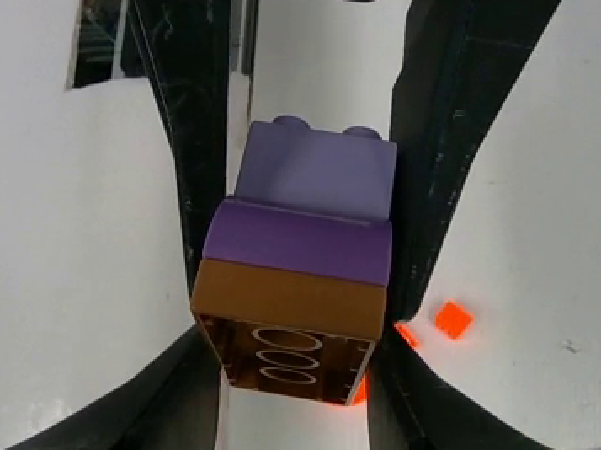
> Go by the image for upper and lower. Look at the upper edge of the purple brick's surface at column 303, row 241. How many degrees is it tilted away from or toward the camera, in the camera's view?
46 degrees away.
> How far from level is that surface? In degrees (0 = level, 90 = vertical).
35 degrees.
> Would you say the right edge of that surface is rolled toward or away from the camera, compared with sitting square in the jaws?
Away.
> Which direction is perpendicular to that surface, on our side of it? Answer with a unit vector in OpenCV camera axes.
[0.12, -0.73, -0.67]
